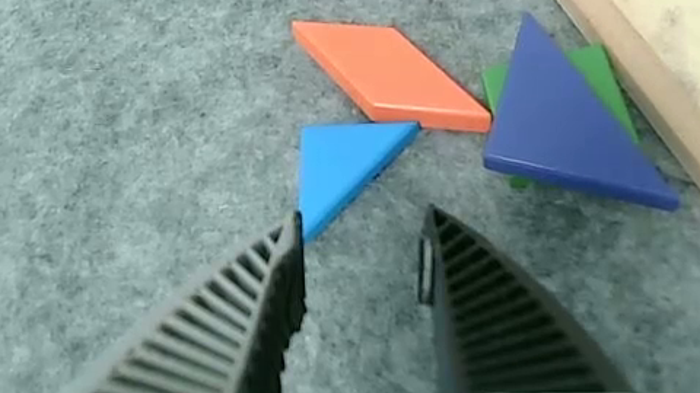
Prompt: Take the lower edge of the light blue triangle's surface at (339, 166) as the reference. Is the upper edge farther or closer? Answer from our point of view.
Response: Farther.

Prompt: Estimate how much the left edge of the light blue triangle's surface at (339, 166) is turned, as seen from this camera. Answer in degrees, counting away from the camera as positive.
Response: 14

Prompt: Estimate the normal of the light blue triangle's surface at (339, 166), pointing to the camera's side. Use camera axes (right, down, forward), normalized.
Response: (-0.21, -0.34, -0.92)

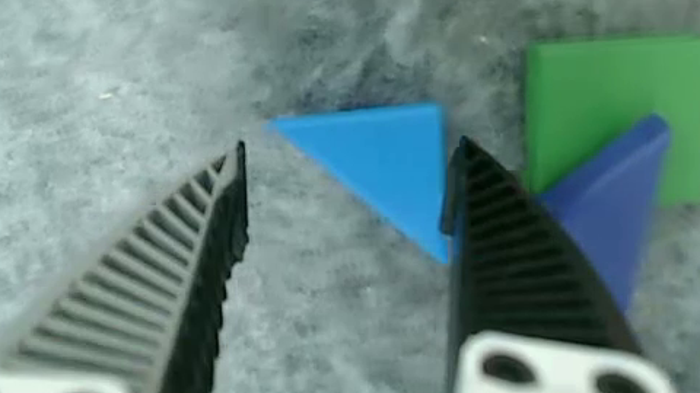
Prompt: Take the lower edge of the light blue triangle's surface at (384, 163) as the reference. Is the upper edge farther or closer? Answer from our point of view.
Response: Closer.

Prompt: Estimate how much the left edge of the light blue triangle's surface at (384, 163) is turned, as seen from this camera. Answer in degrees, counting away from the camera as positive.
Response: -10

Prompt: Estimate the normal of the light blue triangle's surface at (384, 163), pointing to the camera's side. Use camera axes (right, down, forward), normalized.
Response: (0.11, 0.36, -0.93)

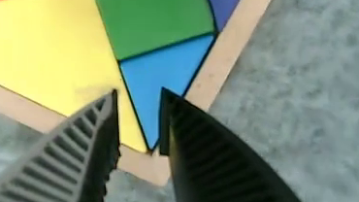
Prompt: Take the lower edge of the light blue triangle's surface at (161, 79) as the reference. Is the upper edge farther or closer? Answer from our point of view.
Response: Closer.

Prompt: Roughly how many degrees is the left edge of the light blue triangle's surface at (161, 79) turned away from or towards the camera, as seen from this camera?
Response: Towards the camera by 2°.

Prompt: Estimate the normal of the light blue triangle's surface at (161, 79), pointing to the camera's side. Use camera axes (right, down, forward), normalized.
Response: (0.07, 0.42, -0.91)

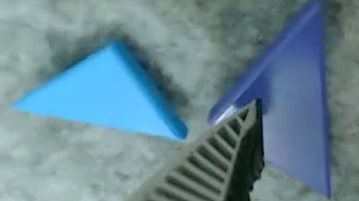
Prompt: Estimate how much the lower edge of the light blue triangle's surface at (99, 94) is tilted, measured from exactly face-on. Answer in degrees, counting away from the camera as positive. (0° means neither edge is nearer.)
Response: 33

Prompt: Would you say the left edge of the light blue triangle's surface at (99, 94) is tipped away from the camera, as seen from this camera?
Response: Yes.

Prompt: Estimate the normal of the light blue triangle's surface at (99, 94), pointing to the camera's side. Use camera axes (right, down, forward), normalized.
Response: (-0.26, 0.52, -0.81)

